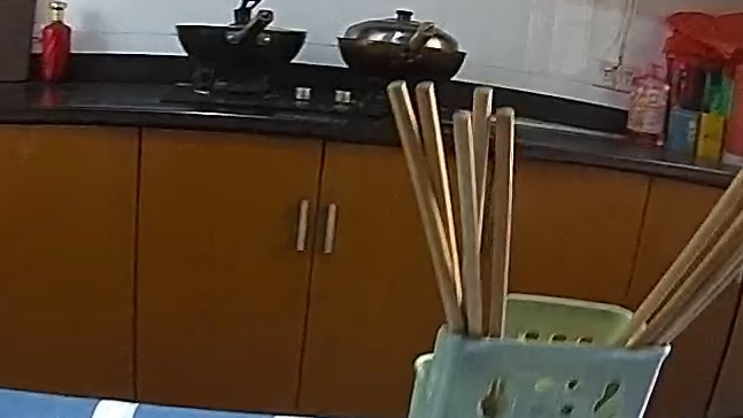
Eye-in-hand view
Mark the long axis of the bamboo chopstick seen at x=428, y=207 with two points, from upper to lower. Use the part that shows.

x=394, y=82 and x=458, y=334

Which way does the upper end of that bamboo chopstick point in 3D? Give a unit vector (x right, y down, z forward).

(-0.26, -0.91, -0.33)

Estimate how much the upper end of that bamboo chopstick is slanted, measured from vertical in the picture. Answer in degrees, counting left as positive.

14

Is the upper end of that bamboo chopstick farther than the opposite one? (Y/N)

N

